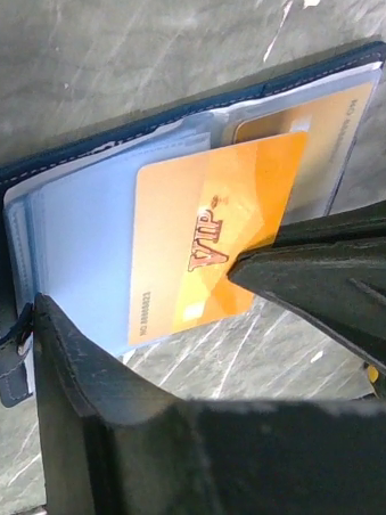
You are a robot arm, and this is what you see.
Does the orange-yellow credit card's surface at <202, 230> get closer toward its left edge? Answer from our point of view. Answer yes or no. yes
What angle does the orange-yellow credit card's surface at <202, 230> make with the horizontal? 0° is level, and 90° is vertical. 5 degrees
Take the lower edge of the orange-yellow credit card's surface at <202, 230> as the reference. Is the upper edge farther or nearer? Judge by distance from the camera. nearer
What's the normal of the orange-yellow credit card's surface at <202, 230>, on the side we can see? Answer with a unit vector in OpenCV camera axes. [0.57, 0.58, -0.58]
